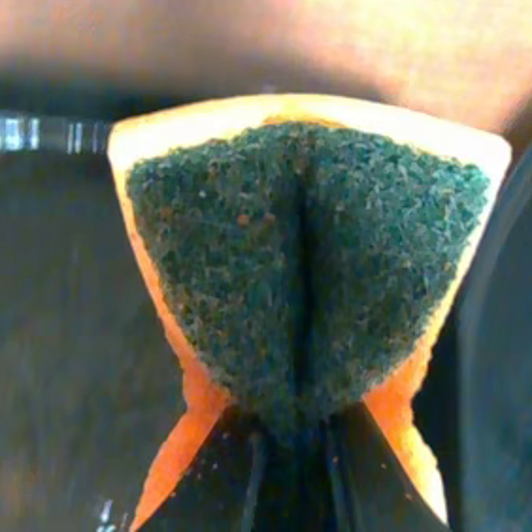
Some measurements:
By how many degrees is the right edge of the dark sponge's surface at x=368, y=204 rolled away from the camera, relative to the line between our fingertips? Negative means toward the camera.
4
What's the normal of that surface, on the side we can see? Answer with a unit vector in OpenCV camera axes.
x=0.02, y=0.14, z=-0.99
